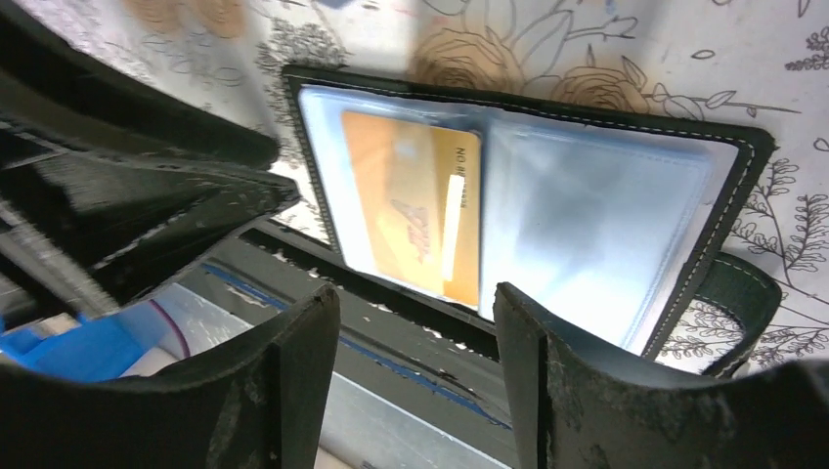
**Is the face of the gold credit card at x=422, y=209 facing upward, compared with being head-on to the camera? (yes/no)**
no

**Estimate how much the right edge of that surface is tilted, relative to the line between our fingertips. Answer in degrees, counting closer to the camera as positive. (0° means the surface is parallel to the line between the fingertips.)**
27

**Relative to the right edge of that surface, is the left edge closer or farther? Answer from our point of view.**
farther

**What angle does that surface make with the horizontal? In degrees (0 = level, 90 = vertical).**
1 degree

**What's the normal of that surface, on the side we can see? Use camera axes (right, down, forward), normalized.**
(-0.46, 0.62, -0.64)

